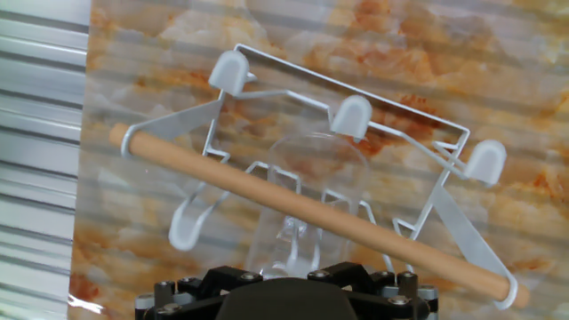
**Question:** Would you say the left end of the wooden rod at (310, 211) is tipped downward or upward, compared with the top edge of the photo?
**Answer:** up

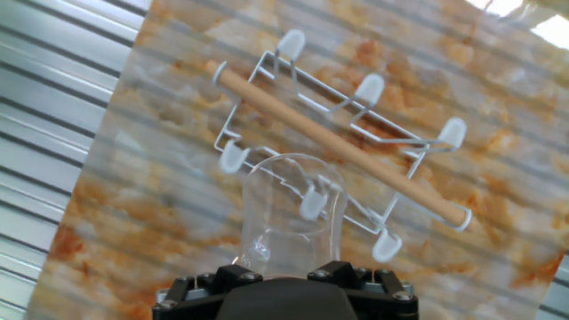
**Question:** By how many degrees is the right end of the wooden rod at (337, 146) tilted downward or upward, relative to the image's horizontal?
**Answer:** 31 deg down

